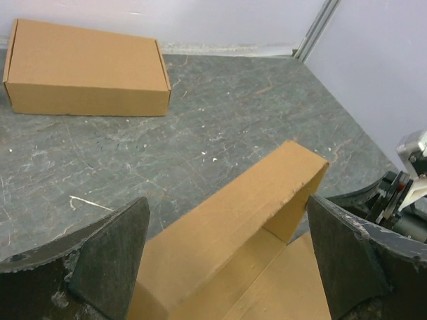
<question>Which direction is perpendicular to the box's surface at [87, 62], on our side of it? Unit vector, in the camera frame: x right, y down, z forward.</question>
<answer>(0.28, -0.60, -0.75)</answer>
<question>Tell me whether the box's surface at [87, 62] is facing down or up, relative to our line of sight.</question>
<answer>Up</answer>
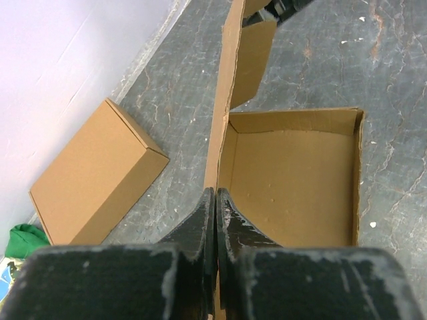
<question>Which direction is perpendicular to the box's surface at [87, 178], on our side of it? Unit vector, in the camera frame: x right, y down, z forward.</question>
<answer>(-0.41, -0.28, -0.86)</answer>
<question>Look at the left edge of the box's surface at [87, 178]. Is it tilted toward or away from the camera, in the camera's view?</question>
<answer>Away</answer>
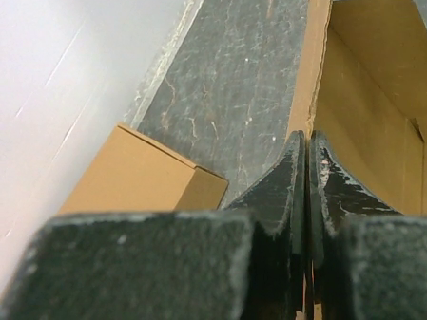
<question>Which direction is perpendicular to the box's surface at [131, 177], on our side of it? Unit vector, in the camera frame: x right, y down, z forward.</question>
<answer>(-0.58, -0.33, -0.75)</answer>
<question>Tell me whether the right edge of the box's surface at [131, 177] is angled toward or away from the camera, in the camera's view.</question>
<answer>Toward</answer>
